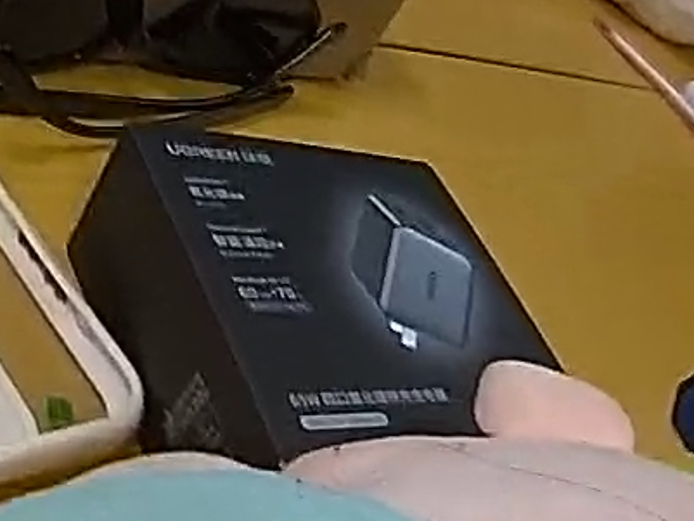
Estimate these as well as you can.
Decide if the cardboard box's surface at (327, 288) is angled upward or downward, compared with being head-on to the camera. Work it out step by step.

Normal (right, down, forward): (0.50, -0.68, -0.54)
Result: Up.

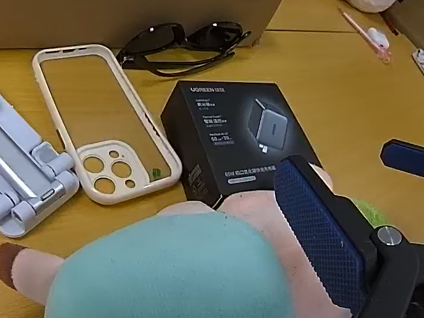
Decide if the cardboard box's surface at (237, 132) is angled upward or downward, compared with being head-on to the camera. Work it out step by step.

Normal (right, down, forward): (0.41, -0.53, -0.74)
Result: Up.

